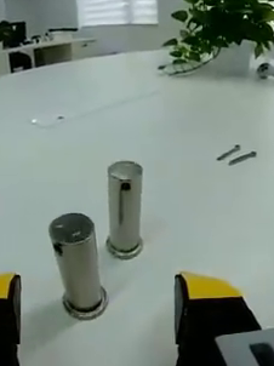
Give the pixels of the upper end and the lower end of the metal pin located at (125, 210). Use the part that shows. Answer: (125, 161) and (124, 258)
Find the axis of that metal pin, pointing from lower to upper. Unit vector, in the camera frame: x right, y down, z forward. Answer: (0.03, -0.82, -0.58)
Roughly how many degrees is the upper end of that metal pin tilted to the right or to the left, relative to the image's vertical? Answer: 1 degree right.
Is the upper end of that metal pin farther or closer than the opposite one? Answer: Closer.
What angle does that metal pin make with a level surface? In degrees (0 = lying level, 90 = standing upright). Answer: 89 degrees.
